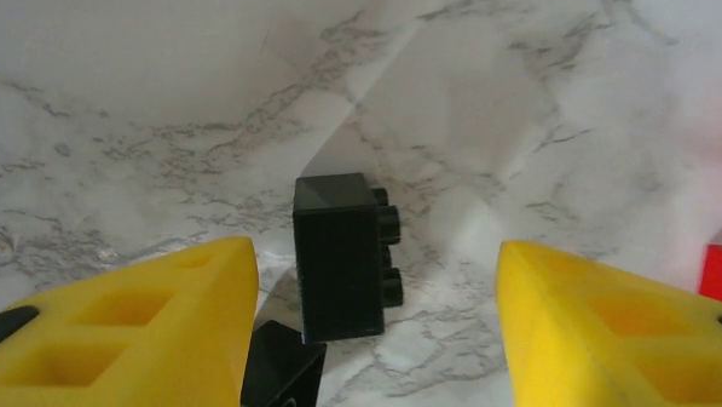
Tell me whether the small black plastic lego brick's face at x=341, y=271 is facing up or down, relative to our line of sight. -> Down.
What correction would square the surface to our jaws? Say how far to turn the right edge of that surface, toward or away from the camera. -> Turn it toward the camera by 8 degrees.
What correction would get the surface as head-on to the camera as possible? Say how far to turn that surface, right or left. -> Turn it left by 4 degrees.
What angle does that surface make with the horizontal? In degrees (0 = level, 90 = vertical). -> 1 degree.
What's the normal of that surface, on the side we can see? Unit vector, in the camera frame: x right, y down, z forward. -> (0.10, 0.31, -0.95)
